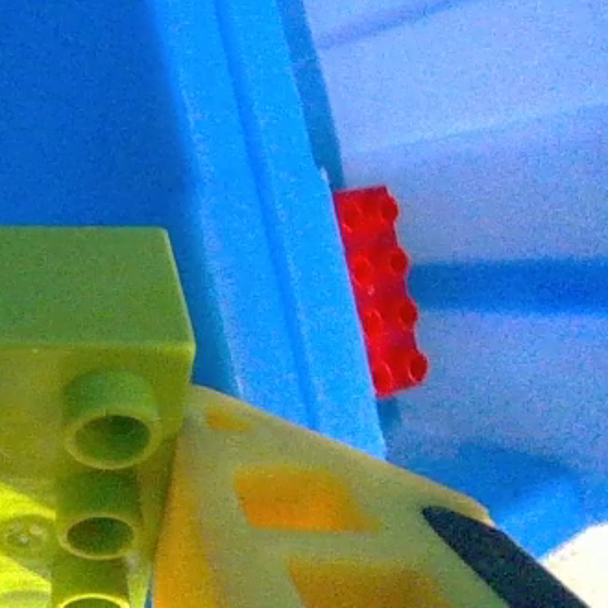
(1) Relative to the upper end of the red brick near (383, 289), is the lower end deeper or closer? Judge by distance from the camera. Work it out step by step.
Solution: Ends: lower (407, 397); upper (360, 187)
Axis, upper to lower (right, down, forward): [0.17, 0.97, 0.18]
Result: Deeper.
